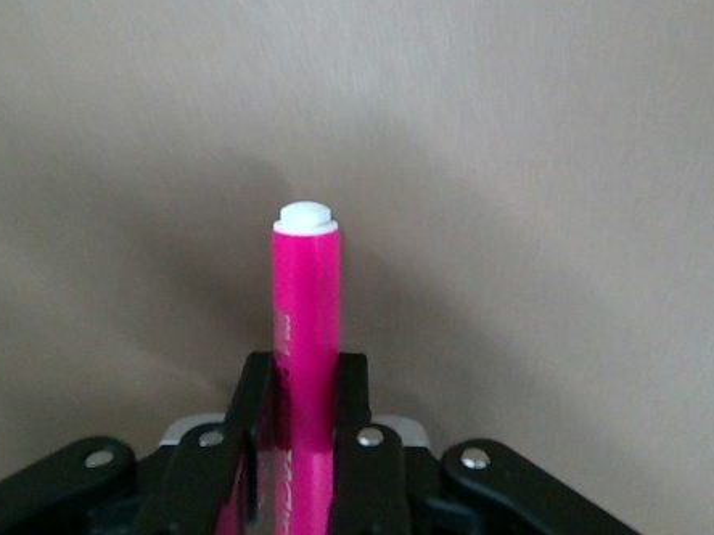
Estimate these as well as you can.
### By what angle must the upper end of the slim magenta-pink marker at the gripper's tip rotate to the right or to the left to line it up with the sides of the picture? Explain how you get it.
Ends: upper <307, 201>; lower <304, 534>
Result: 0°

